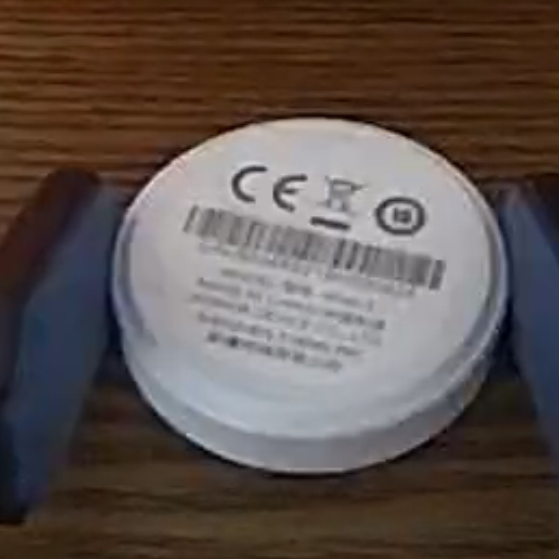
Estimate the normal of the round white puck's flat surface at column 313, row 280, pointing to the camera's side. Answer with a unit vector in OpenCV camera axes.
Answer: [0.02, -0.49, -0.87]
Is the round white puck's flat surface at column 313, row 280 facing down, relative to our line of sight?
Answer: No
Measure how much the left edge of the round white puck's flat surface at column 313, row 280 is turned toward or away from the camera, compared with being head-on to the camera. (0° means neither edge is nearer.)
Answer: 3 degrees toward
